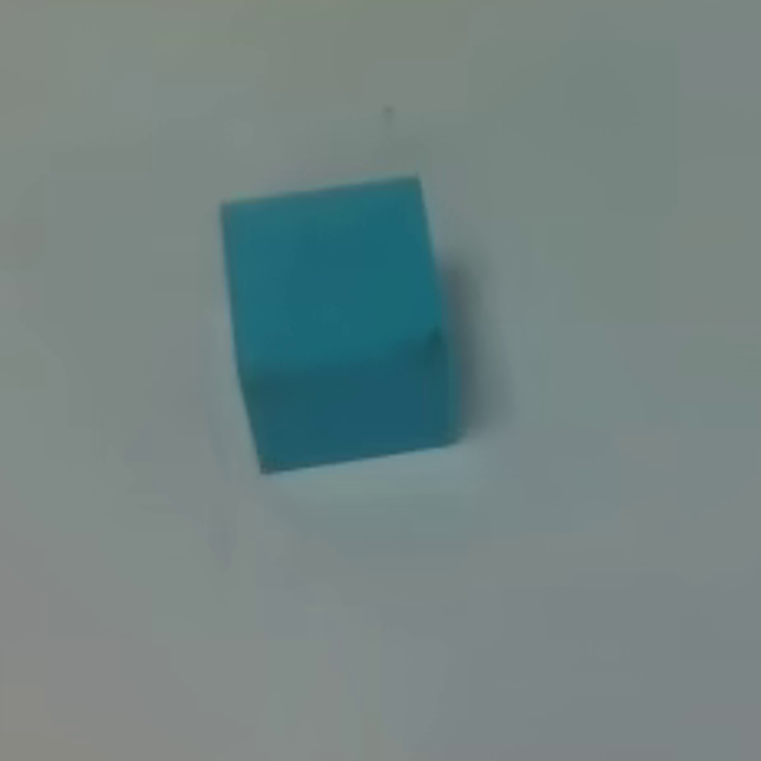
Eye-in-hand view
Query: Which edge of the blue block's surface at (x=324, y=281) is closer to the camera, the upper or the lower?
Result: lower
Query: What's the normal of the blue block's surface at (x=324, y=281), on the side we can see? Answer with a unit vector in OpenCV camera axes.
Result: x=-0.05, y=-0.45, z=-0.89
